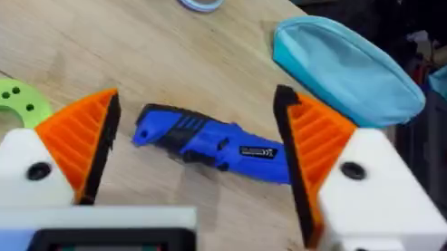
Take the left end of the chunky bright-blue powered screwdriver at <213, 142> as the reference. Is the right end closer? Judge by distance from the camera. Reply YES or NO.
NO
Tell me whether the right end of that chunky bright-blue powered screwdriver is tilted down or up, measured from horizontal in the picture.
down
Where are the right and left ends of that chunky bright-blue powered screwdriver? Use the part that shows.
<292, 169> and <138, 116>
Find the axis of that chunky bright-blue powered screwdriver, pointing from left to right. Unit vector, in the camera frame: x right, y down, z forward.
x=0.87, y=0.31, z=0.39
